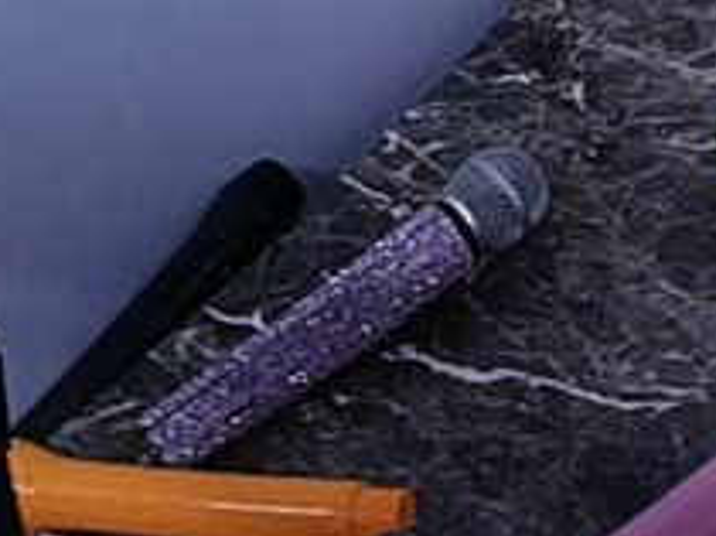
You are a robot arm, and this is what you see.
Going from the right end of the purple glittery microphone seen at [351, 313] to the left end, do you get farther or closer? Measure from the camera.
Closer
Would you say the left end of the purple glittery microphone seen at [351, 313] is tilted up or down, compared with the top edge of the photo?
Down
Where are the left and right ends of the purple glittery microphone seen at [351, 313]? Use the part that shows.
[157, 450] and [538, 166]
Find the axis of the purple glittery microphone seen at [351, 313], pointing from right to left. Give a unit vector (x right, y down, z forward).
[-0.79, 0.59, -0.17]
